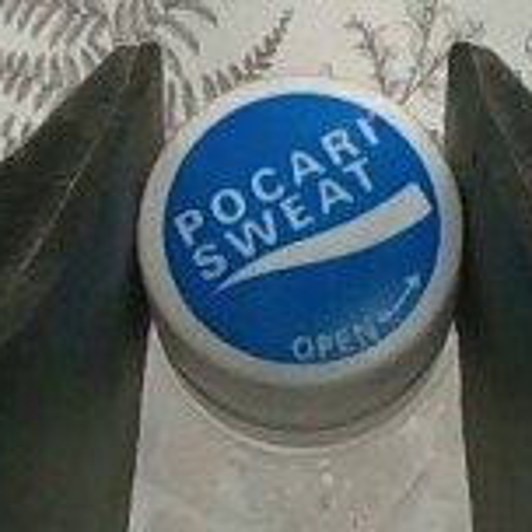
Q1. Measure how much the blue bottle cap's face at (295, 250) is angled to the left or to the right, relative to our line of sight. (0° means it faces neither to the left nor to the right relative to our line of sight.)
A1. Left by 2°.

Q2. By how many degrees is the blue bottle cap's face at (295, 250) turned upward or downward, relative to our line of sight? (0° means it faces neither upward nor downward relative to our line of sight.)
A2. Up by 17°.

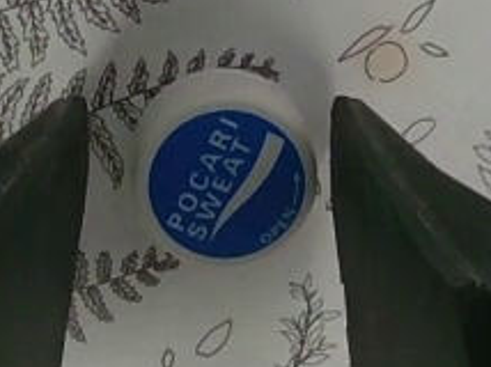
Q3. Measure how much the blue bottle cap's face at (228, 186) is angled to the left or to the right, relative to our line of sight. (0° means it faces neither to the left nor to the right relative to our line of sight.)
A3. Right by 4°.

